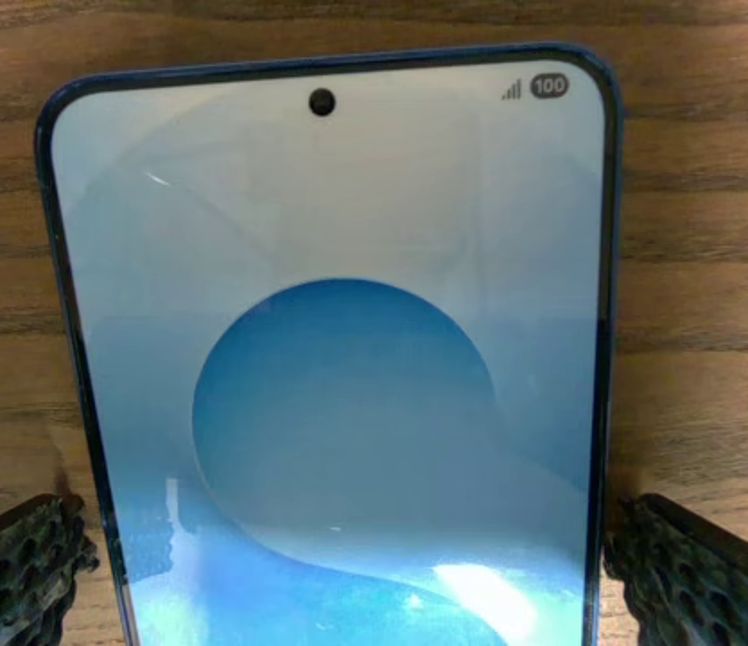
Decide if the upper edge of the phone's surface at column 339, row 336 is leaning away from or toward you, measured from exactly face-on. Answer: Toward
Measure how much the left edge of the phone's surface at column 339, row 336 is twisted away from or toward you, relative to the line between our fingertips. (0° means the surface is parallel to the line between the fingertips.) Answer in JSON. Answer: {"direction": "toward", "degrees": 1}
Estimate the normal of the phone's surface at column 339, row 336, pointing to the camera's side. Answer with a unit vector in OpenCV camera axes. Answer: x=0.06, y=0.25, z=-0.97
